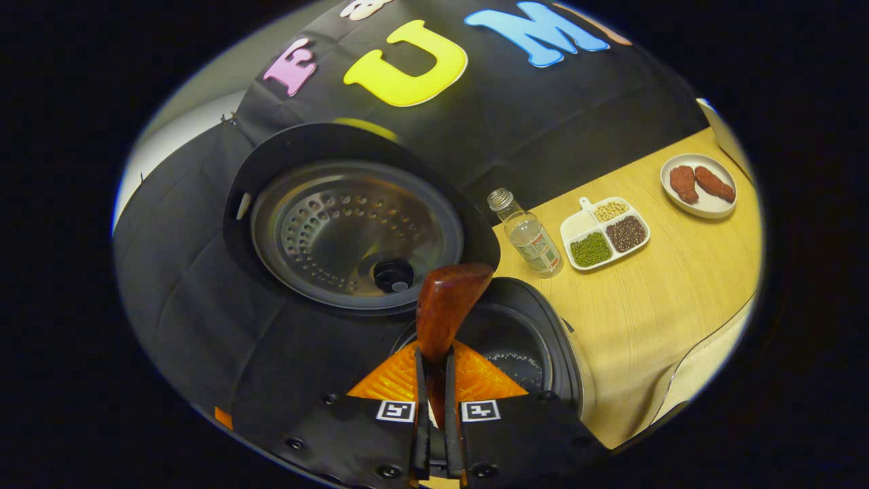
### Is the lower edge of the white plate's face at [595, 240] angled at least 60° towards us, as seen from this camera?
no

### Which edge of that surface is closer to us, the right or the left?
right

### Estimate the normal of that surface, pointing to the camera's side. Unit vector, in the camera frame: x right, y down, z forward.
x=-0.69, y=-0.63, z=-0.35

